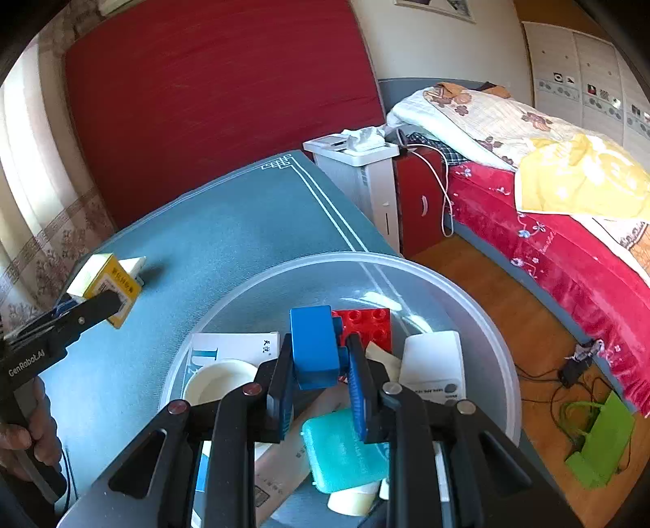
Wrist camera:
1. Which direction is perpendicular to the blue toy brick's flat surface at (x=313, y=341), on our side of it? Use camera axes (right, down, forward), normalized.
(0.00, -0.68, -0.74)
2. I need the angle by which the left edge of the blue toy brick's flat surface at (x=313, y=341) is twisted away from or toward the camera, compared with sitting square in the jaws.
away by 1 degree
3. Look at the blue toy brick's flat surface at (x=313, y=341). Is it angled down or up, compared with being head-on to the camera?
up
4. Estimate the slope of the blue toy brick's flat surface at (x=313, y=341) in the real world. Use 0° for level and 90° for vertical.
13 degrees
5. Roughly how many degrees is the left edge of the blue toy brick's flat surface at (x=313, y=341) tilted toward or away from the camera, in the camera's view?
away by 2 degrees
